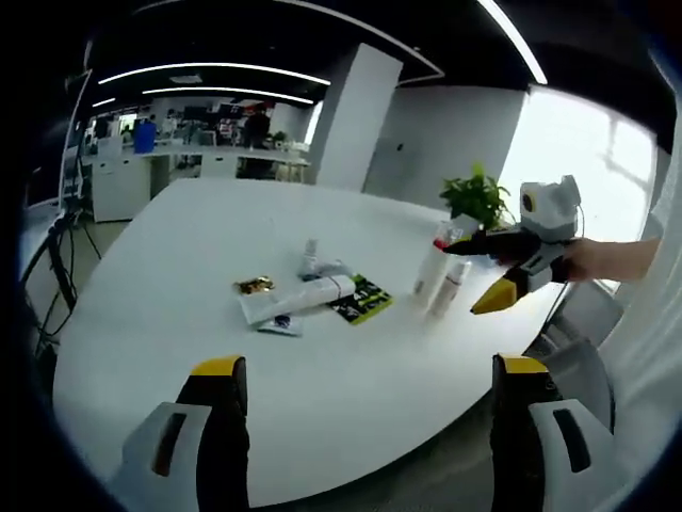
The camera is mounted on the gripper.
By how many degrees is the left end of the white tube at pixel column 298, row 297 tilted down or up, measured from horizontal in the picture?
Down by 15 degrees.
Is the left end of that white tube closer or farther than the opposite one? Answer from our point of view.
Closer.
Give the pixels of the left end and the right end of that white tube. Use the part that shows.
column 242, row 312 and column 353, row 281
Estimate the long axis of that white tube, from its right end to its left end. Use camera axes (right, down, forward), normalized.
[-0.82, 0.16, -0.55]
